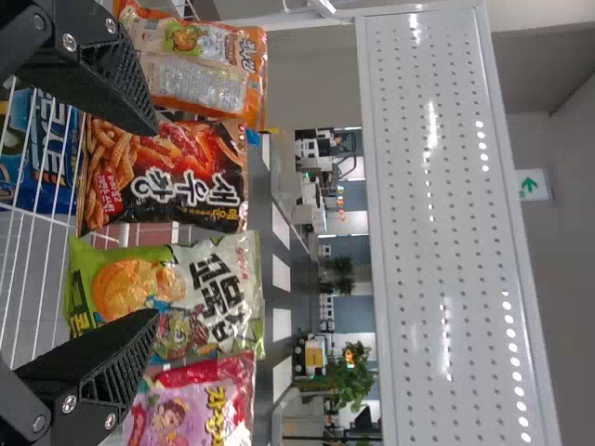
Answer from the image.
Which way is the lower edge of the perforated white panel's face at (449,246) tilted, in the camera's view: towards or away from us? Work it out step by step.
Normal (right, down, forward): [-0.12, -0.23, -0.97]
Result: towards us
